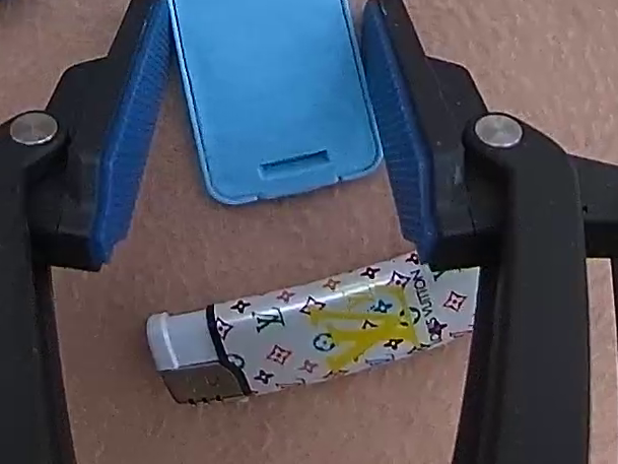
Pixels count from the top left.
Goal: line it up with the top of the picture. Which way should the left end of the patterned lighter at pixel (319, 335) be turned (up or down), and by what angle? turn it 14 degrees up
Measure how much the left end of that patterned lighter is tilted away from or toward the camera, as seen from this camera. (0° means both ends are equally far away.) 4 degrees away from the camera
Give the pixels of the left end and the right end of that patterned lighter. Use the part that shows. (151, 366) and (481, 282)
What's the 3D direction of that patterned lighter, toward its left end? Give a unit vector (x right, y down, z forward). [-0.96, 0.27, 0.03]
